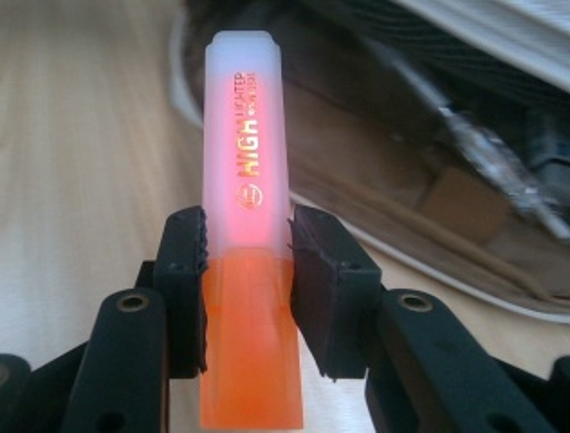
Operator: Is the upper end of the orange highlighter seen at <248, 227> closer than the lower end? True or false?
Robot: False
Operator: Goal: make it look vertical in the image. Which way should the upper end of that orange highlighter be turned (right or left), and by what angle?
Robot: 0°
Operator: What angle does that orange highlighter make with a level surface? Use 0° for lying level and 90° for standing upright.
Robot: 0°
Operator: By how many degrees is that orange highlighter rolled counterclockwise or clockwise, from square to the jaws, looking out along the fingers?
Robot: 2° clockwise
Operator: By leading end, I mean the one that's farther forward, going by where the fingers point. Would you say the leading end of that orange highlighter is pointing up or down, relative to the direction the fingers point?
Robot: Up
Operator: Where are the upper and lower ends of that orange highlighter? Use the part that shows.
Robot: <246, 30> and <249, 429>
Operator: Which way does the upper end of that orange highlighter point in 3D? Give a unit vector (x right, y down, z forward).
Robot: (-0.04, -0.91, 0.41)
